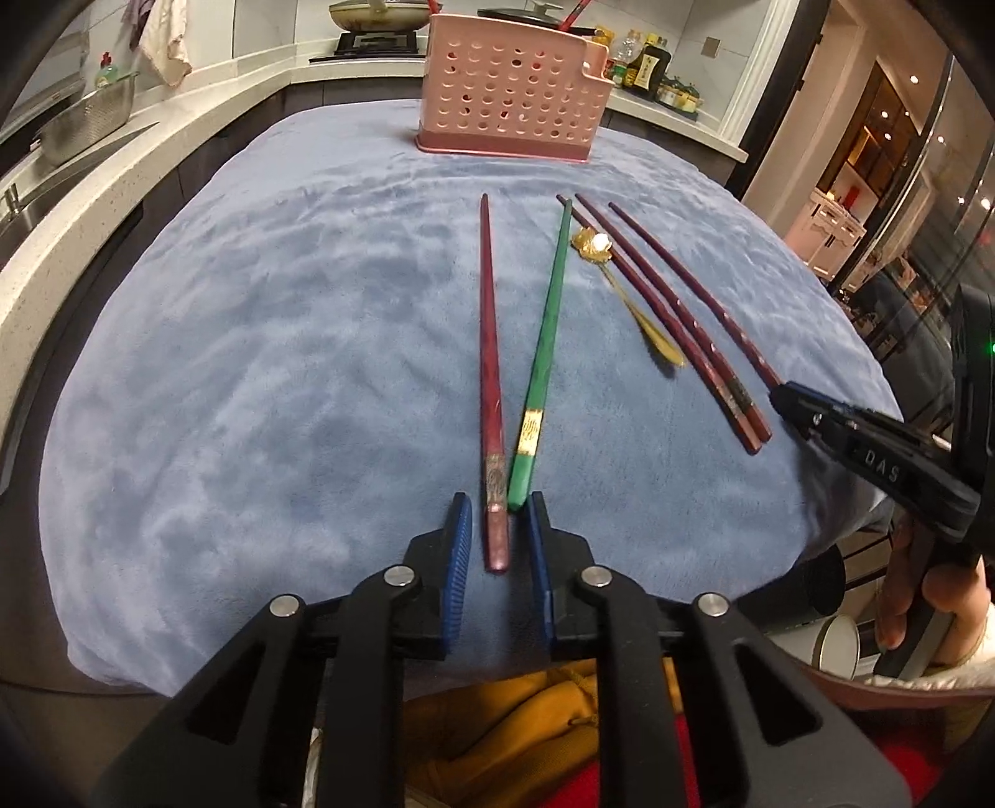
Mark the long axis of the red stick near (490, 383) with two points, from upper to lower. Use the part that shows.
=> (483, 194) and (498, 572)
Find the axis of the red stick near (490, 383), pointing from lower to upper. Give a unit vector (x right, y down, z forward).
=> [-0.04, -0.83, 0.55]
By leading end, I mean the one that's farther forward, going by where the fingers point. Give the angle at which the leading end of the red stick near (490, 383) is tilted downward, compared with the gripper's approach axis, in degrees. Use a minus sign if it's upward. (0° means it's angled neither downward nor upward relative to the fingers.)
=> -41
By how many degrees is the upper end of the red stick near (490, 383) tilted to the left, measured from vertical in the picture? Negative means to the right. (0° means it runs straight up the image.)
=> 2
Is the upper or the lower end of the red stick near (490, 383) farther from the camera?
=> upper
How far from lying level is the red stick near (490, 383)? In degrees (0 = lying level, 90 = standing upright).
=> 0°
